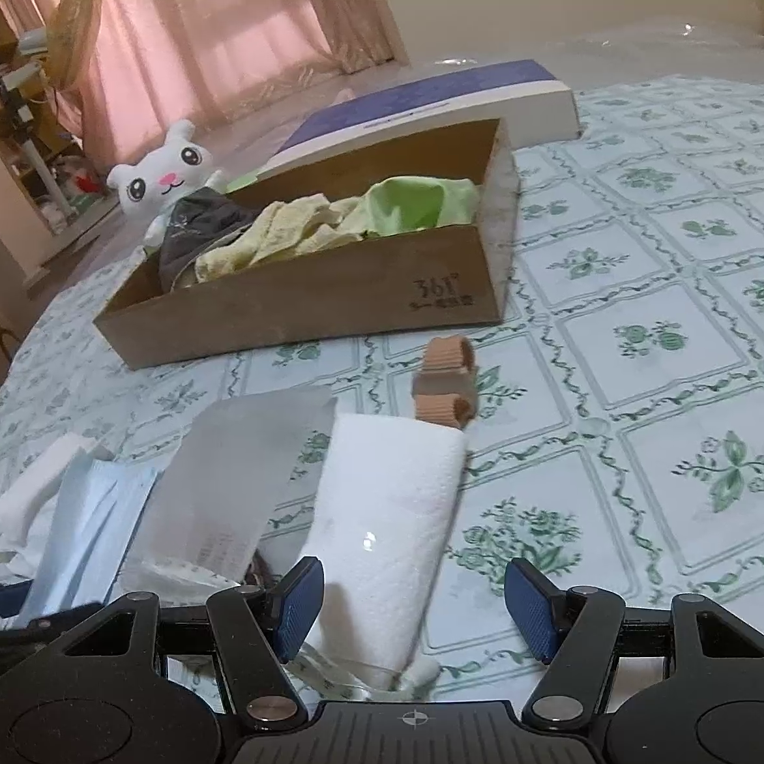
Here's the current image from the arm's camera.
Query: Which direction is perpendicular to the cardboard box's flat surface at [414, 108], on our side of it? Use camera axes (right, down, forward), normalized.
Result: x=-0.35, y=-0.67, z=-0.66
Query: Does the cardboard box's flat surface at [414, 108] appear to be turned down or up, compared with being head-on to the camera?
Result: up
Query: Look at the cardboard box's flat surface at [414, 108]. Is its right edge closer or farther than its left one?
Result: closer
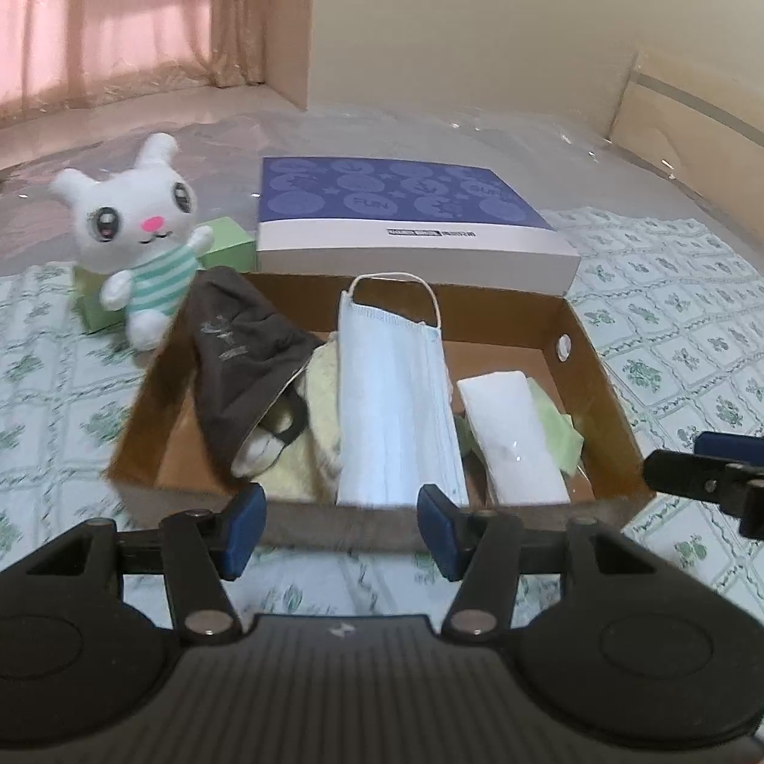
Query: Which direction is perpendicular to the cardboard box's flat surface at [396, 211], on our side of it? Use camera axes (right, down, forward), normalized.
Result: x=0.13, y=-0.68, z=-0.72
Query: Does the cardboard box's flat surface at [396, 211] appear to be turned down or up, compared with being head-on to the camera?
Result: up
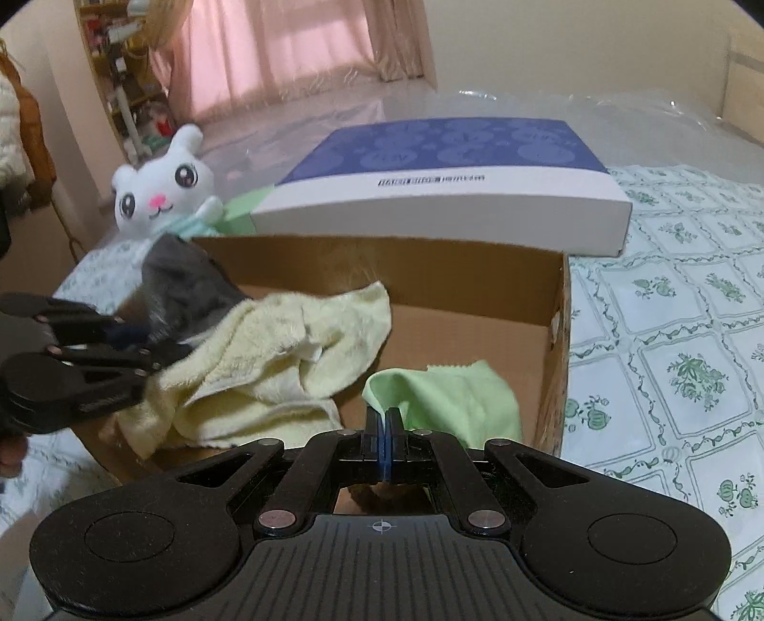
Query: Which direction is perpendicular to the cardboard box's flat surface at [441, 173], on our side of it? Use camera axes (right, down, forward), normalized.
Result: x=-0.19, y=-0.71, z=-0.68
